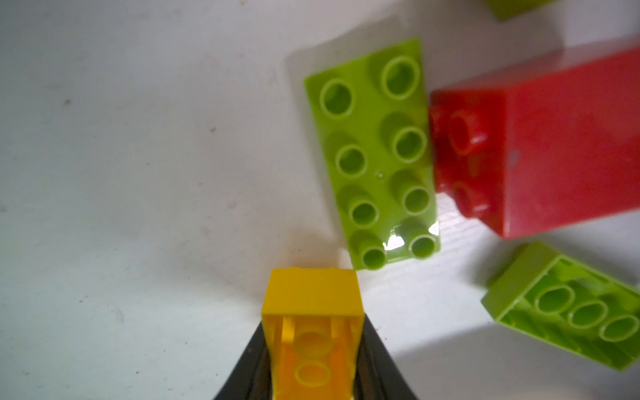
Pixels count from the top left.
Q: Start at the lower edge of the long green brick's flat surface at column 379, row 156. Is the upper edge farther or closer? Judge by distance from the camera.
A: closer
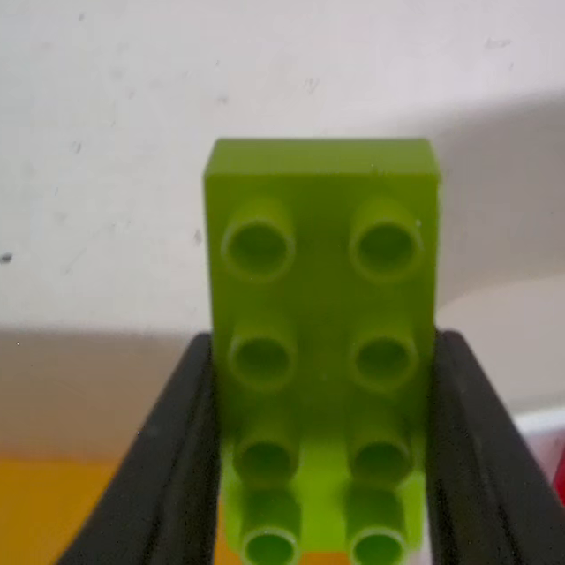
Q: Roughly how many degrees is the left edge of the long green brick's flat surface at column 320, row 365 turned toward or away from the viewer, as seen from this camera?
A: 1° away
